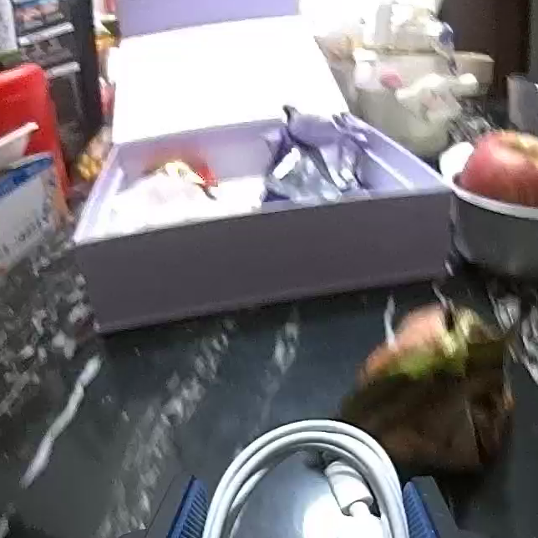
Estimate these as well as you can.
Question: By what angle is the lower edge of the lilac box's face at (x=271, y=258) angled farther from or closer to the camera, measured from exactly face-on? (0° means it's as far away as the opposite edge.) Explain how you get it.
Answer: Normal (right, down, forward): (0.15, 0.43, -0.89)
Result: 25° farther

